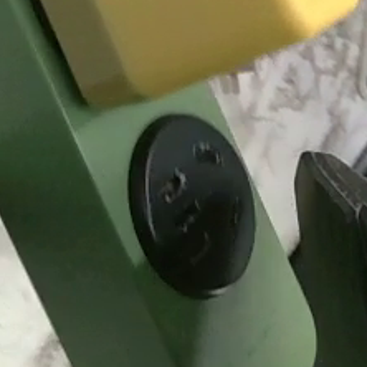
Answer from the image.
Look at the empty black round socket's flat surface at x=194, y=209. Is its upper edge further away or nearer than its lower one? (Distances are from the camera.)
Further away
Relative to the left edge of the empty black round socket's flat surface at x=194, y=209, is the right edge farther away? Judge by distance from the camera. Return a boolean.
True
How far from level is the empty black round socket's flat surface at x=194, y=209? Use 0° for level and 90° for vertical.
10°
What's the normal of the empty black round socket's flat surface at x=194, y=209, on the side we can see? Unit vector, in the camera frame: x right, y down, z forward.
x=0.73, y=-0.18, z=-0.66
